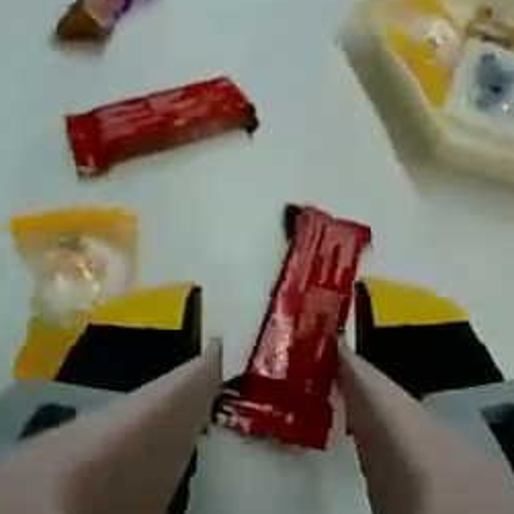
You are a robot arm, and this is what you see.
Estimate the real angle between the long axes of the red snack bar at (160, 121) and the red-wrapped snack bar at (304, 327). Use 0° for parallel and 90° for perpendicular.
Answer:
49 degrees
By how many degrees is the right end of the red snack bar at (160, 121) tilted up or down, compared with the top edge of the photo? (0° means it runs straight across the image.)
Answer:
15 degrees up
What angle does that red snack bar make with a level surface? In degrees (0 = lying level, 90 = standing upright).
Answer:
2 degrees
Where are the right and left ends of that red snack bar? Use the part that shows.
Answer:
(250, 97) and (71, 146)
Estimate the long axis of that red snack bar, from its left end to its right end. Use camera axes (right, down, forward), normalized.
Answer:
x=0.90, y=-0.37, z=0.22
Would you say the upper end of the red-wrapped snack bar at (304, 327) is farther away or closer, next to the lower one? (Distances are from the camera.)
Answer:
Farther away
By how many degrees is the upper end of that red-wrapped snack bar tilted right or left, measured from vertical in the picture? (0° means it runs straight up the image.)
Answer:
14 degrees right
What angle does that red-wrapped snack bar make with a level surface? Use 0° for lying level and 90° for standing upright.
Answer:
0 degrees
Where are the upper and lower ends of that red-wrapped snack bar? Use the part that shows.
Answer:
(331, 211) and (273, 440)
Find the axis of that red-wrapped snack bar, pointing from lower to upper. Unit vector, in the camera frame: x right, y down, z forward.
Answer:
x=0.27, y=-0.86, z=0.43
